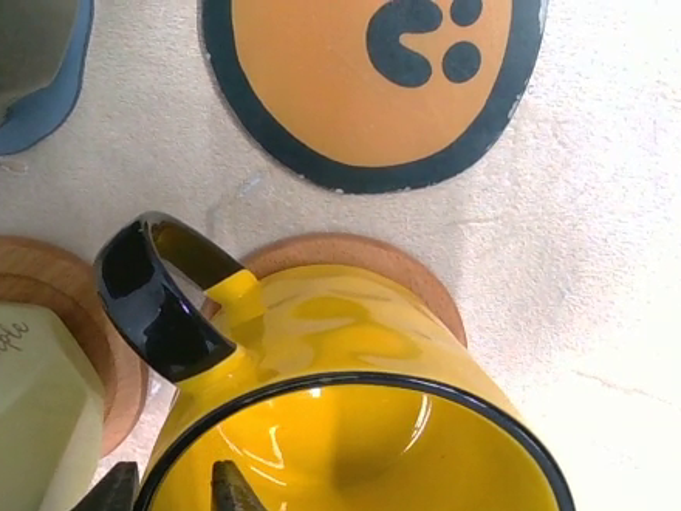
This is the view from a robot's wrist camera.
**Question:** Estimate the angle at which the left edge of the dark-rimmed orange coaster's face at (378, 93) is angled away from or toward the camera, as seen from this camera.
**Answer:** toward by 8 deg

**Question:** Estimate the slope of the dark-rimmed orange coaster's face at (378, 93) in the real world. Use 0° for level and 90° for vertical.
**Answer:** 1 deg

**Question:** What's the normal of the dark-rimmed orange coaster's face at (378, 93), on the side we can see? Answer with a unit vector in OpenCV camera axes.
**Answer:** (0.08, 0.27, -0.96)

